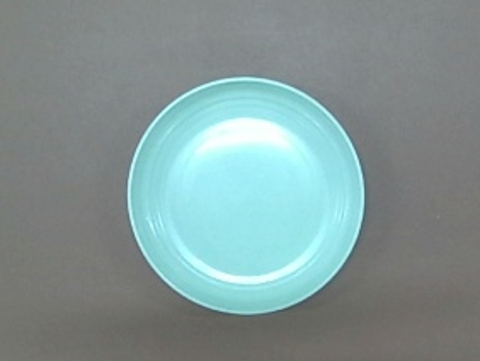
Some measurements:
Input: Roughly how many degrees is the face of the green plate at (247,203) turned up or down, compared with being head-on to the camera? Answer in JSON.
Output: {"direction": "down", "degrees": 3}
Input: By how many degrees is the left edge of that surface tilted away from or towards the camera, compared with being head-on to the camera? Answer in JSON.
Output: {"direction": "away", "degrees": 1}
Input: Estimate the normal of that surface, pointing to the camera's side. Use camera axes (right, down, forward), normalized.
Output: (-0.03, 0.02, -1.00)
